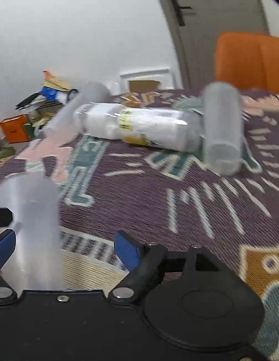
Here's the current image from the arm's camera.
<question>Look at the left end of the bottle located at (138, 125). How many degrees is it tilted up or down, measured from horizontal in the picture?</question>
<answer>up by 9°</answer>
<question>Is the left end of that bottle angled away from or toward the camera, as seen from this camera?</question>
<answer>away from the camera</answer>
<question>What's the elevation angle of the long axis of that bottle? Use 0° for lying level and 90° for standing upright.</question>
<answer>2°</answer>
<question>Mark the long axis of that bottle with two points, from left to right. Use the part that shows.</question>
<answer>(73, 118) and (201, 137)</answer>
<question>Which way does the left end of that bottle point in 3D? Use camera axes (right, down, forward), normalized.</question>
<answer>[-0.85, -0.28, 0.46]</answer>
